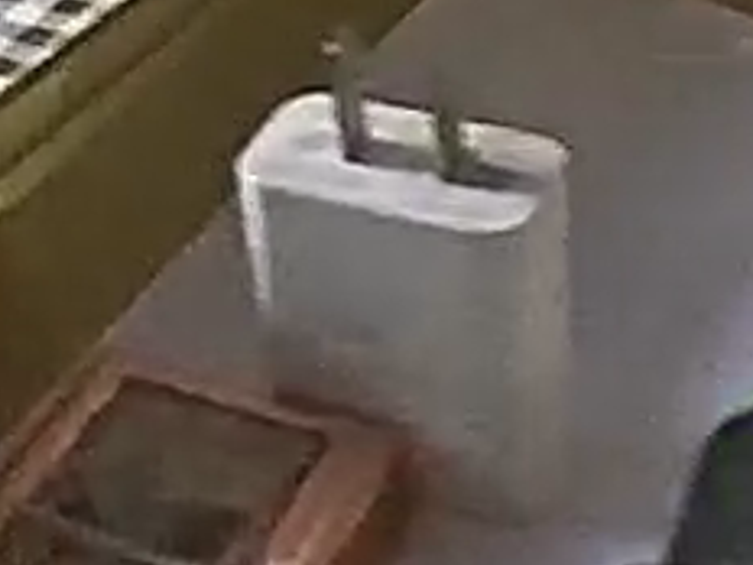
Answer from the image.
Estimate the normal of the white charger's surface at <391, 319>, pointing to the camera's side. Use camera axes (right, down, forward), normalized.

x=-0.41, y=0.56, z=-0.72

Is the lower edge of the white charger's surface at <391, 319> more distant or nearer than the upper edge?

more distant

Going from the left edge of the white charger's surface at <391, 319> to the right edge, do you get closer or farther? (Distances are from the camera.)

closer

